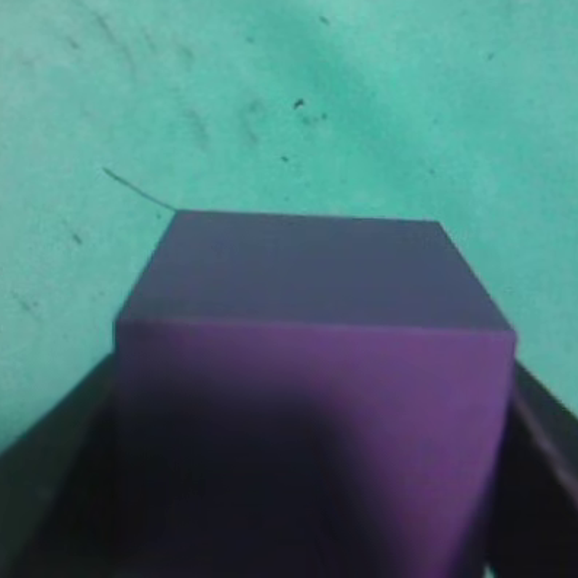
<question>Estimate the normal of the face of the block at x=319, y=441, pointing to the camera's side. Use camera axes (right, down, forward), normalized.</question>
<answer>(0.07, 0.27, -0.96)</answer>
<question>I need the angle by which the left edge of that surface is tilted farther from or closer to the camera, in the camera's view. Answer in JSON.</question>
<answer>{"direction": "closer", "degrees": 7}</answer>
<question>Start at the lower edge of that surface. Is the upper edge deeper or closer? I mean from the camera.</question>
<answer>closer</answer>
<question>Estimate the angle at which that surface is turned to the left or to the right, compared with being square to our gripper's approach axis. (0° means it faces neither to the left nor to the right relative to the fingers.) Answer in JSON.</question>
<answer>{"direction": "right", "degrees": 4}</answer>
